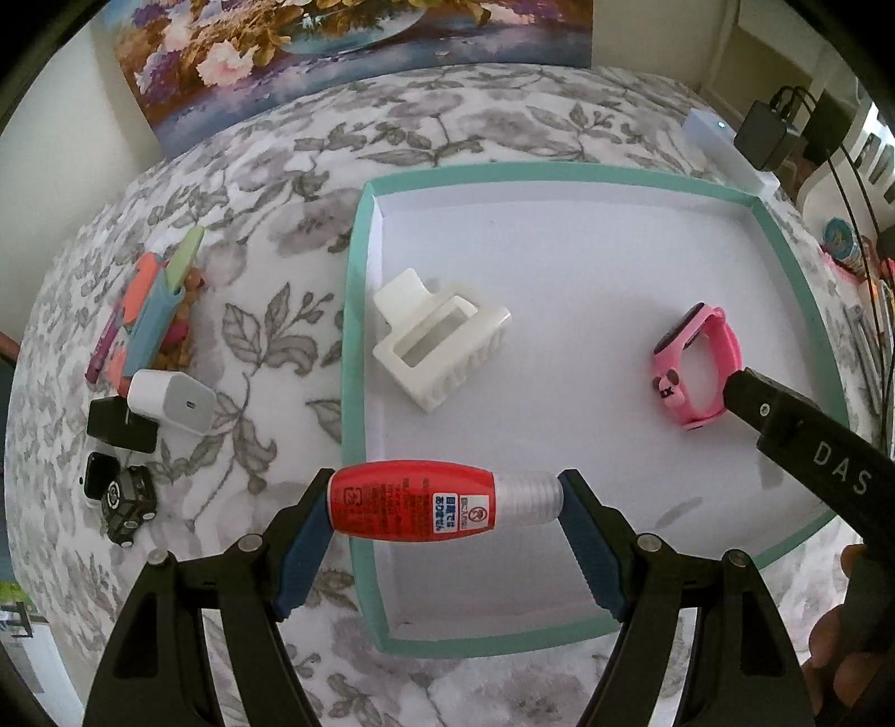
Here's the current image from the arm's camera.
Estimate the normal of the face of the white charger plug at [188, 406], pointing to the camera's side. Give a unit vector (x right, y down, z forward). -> [0.99, 0.09, -0.11]
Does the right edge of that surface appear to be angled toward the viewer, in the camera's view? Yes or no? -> No.
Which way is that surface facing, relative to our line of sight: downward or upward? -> Down.
